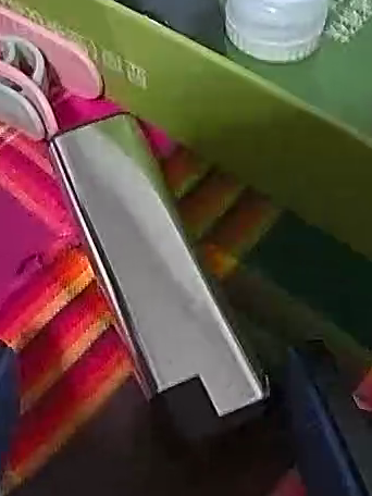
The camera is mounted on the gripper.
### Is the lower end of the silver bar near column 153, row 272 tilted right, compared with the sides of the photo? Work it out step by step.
Ends: lower column 221, row 422; upper column 85, row 121
Result: yep

